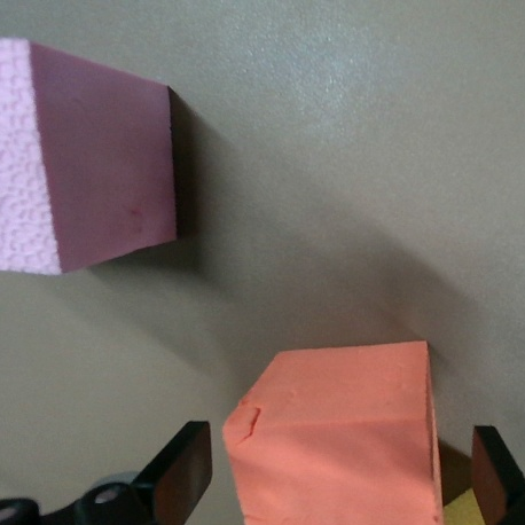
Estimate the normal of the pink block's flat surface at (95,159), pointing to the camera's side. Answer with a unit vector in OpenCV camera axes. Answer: x=0.94, y=0.05, z=-0.34
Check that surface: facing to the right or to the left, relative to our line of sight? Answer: Right
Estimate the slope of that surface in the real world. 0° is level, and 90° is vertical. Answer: 90 degrees
